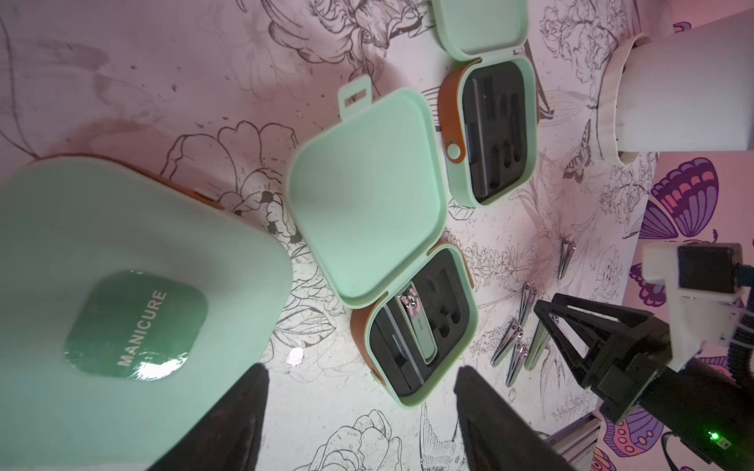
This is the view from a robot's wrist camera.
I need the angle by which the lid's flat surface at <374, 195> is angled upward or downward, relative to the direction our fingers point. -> 11 degrees upward
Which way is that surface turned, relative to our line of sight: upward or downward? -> downward
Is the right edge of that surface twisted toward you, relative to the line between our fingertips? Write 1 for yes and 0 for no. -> 0
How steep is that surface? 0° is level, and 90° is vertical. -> 5 degrees
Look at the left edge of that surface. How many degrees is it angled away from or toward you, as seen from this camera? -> 36 degrees toward me
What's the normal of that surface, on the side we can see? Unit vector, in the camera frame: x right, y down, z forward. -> x=0.59, y=0.23, z=-0.77
